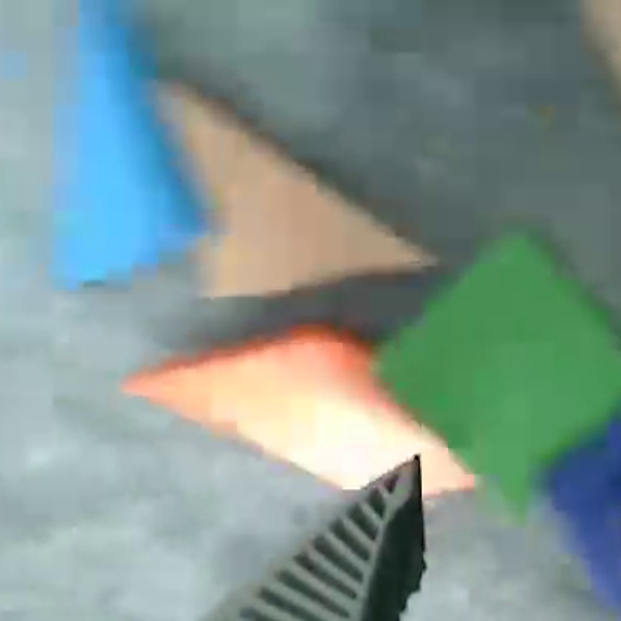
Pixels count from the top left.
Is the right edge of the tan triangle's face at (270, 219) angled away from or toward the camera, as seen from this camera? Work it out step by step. Normal (right, down, forward): [-0.24, 0.19, -0.95]
Result: Toward
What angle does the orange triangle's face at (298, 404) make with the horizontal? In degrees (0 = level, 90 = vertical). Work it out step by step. Normal (right, down, forward): [-0.23, 0.31, -0.92]
Up: [-0.23, 0.29, -0.93]
Result: 1°
